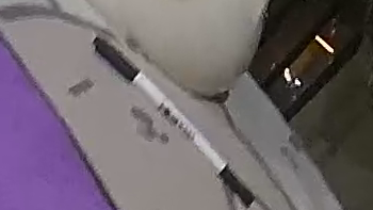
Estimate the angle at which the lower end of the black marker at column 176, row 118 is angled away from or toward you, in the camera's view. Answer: 5 degrees away from me.
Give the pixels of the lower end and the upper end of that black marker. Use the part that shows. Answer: column 252, row 203 and column 95, row 37
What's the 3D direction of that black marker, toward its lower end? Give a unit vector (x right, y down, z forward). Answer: [0.72, 0.69, 0.08]
